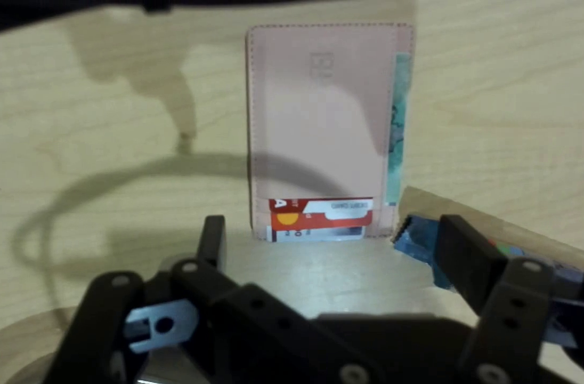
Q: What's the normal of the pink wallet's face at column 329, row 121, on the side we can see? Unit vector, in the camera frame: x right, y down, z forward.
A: [0.09, 0.27, -0.96]
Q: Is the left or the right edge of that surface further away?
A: right
